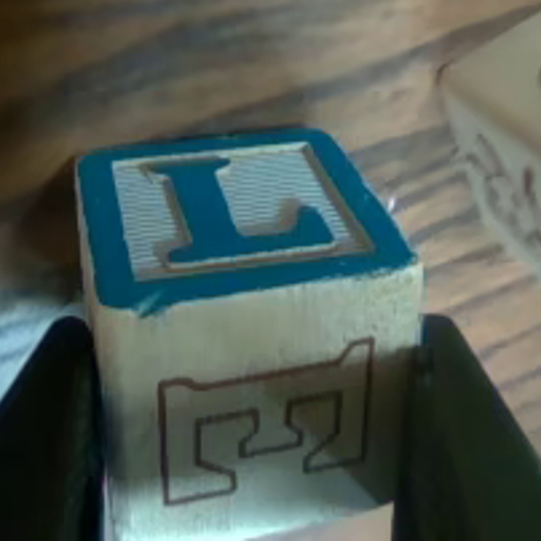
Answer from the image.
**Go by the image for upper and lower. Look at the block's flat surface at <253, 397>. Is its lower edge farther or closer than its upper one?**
Farther.

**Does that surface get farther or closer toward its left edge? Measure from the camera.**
Closer.

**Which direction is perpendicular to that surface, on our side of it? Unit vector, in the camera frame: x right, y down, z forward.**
x=0.24, y=0.52, z=-0.82

